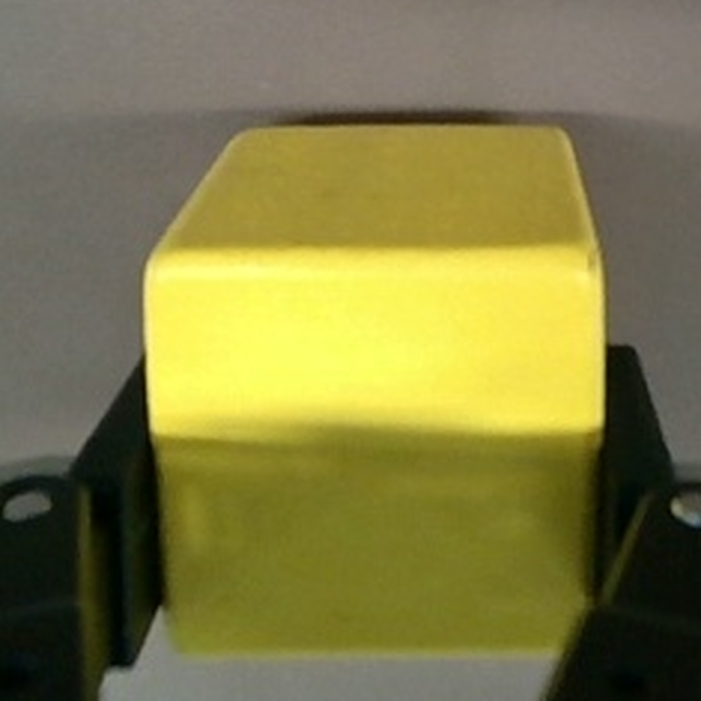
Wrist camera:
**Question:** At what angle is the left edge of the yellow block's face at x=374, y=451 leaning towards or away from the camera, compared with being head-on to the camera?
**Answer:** away from the camera by 4 degrees

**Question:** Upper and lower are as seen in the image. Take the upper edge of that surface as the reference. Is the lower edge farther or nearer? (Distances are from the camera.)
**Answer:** farther

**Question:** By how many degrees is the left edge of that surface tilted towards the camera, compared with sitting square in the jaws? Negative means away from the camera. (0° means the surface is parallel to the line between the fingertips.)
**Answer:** 0

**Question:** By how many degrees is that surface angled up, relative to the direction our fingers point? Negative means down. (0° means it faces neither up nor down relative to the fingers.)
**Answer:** -1

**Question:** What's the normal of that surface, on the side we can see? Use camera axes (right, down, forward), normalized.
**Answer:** [-0.09, 0.42, -0.90]

